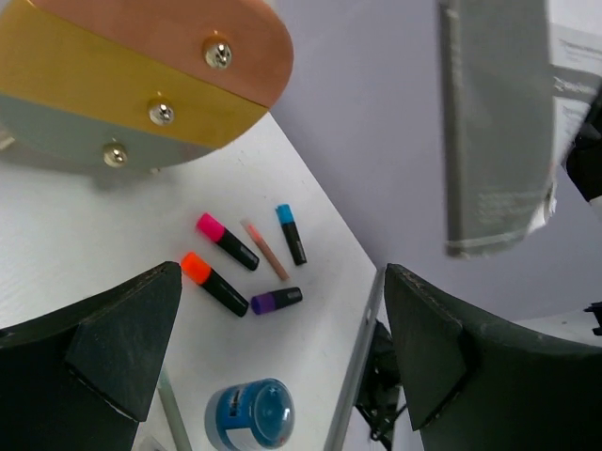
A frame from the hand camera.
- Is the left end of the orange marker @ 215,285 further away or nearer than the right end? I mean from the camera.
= Nearer
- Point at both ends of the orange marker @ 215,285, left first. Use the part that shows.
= 183,258 and 246,312
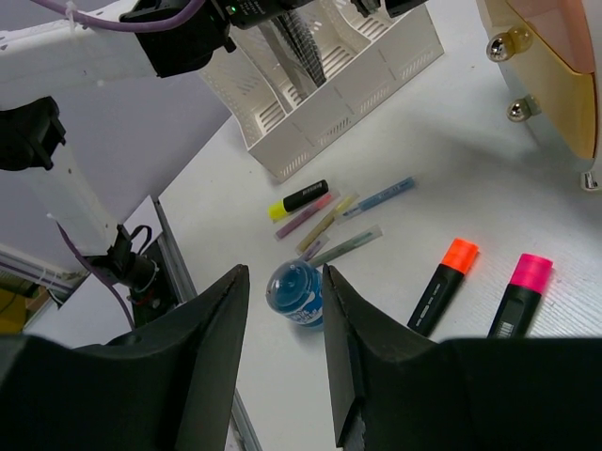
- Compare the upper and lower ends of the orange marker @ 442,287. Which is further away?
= Upper
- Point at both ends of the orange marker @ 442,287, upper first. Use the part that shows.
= 468,241 and 416,332
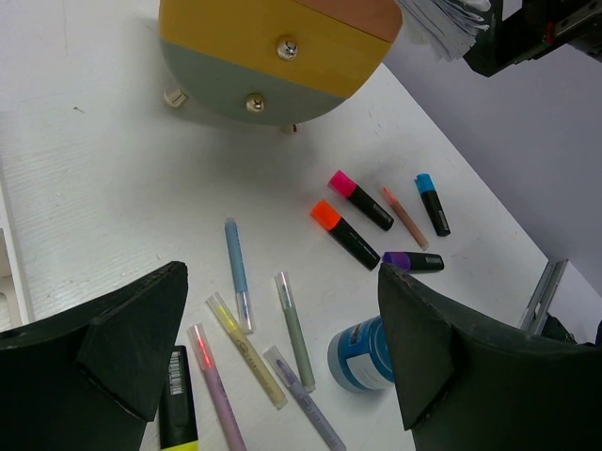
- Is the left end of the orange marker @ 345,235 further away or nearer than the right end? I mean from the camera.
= Nearer
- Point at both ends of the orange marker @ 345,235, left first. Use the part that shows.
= 315,206 and 377,264
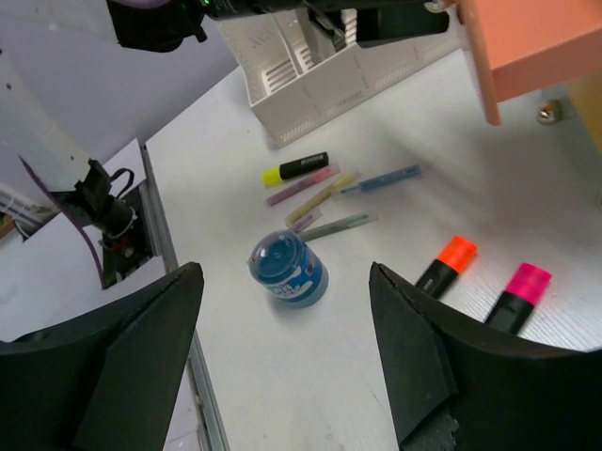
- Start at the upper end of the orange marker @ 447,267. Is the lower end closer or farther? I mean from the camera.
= Closer
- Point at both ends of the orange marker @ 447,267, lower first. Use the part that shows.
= 425,293 and 469,241
